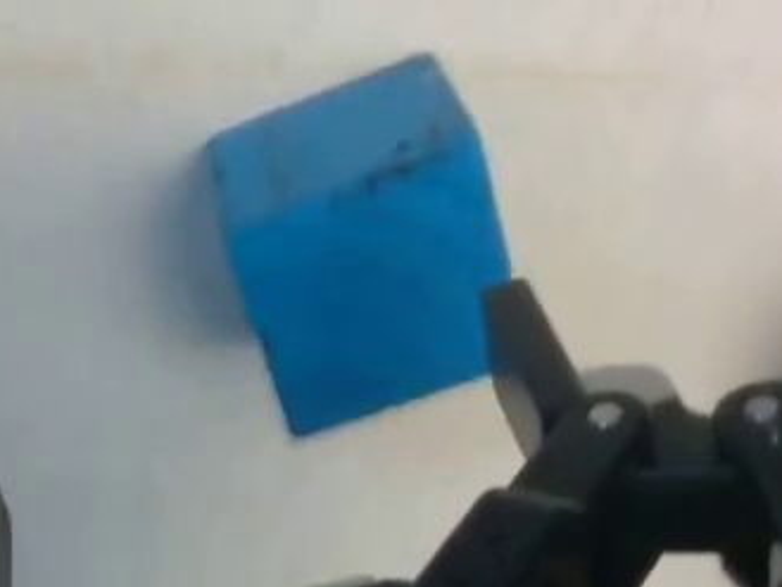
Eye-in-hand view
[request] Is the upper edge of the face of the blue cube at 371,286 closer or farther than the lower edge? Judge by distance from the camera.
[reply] Closer.
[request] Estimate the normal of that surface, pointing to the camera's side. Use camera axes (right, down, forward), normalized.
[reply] (0.09, 0.41, -0.91)
